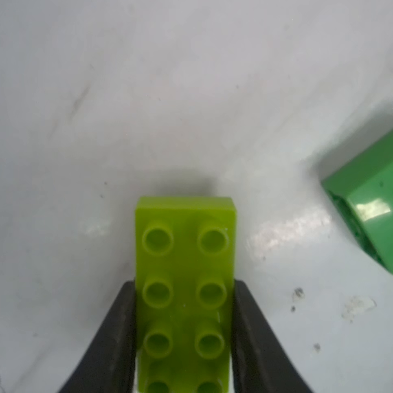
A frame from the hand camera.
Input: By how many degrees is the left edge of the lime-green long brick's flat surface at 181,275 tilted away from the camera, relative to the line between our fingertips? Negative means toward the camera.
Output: 1
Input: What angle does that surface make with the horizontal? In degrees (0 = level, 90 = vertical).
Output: 4 degrees
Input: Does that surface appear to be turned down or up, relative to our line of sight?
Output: Down
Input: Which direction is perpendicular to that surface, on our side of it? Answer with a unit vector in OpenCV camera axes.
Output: x=0.02, y=0.26, z=-0.97
